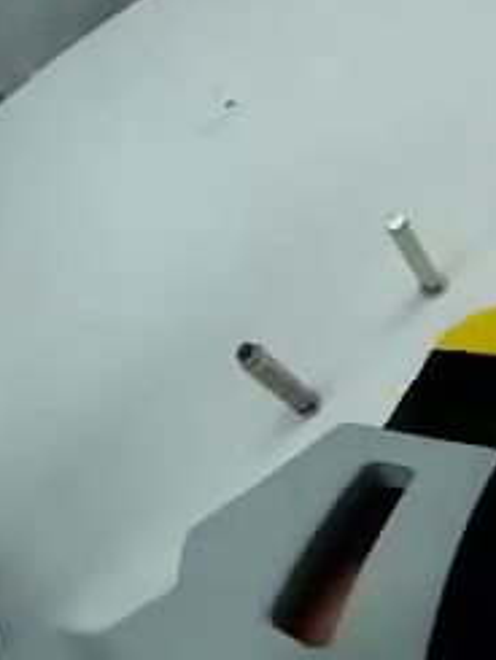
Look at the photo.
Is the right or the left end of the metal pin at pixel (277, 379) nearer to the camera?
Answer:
the left end
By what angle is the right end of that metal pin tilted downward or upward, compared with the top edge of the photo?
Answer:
downward by 39 degrees
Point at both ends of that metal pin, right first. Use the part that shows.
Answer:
(316, 410) and (239, 347)
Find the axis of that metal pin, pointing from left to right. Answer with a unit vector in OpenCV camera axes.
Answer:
(0.54, 0.50, 0.68)
